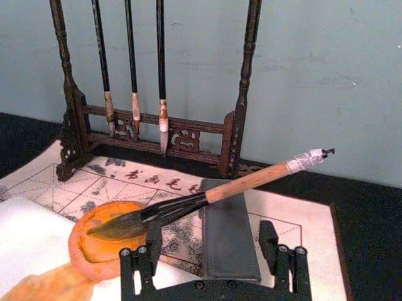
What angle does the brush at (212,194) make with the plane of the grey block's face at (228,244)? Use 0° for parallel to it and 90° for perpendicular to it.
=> 25°
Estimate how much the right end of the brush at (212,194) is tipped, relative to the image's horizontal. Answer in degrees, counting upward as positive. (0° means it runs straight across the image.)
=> 19
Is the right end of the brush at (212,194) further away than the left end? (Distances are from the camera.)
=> nope
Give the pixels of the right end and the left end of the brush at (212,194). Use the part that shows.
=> (334,151) and (88,238)
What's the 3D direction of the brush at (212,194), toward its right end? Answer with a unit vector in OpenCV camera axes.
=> [0.91, -0.36, -0.20]
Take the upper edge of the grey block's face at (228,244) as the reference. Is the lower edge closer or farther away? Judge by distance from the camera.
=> closer
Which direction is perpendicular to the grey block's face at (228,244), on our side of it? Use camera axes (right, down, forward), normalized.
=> [0.00, -0.88, -0.47]
